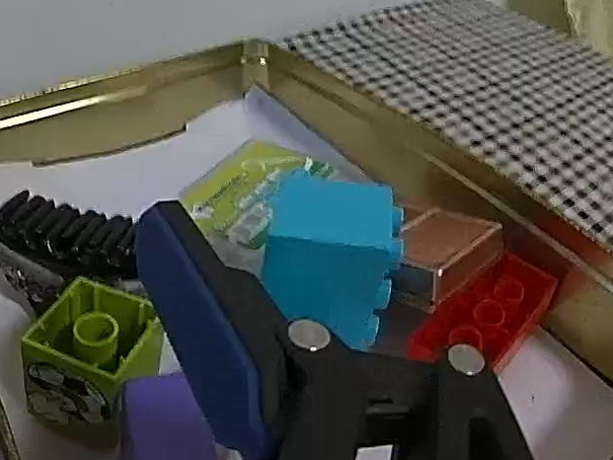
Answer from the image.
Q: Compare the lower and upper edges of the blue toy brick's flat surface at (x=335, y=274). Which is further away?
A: lower
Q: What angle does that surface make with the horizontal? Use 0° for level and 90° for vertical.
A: 84°
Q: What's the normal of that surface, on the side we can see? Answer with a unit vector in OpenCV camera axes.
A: x=-0.01, y=0.56, z=-0.83
